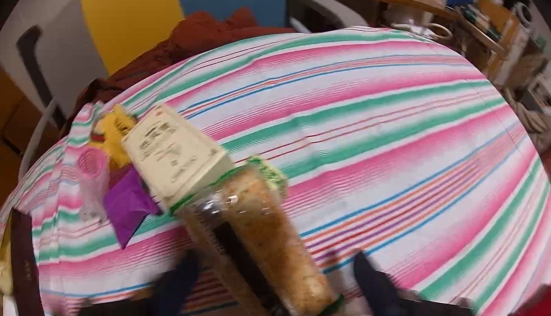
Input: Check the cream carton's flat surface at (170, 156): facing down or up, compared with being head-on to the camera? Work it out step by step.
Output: Normal (right, down, forward): x=-0.10, y=-0.53, z=-0.84
Result: Up.
